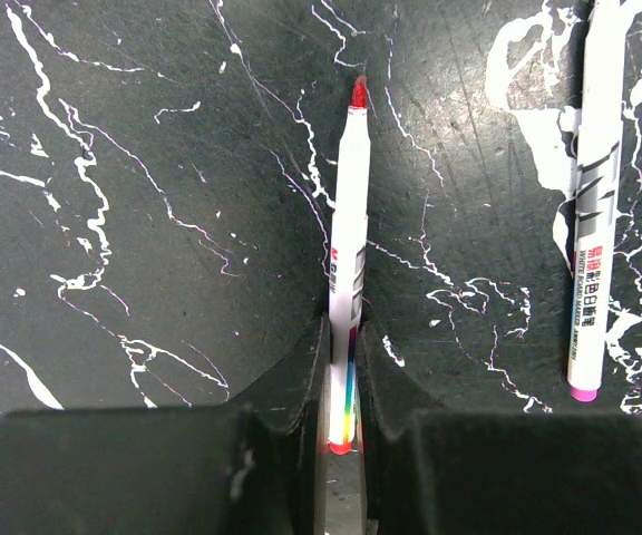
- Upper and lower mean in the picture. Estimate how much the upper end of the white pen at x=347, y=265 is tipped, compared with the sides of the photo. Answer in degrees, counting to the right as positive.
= 3
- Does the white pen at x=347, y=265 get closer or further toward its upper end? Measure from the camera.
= closer
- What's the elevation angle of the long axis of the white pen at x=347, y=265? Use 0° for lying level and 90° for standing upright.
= 8 deg
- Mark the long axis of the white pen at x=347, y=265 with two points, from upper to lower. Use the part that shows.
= x=358, y=75 and x=336, y=454
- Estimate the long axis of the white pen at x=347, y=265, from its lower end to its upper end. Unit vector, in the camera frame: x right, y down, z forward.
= [0.03, -0.92, -0.40]
